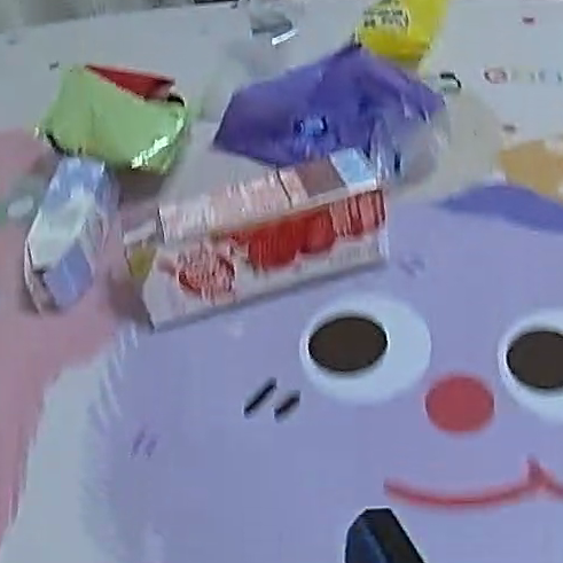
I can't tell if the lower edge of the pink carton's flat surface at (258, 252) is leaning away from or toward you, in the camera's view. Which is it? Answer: away from me
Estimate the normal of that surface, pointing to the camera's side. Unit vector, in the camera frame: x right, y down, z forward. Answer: x=0.22, y=0.62, z=-0.75
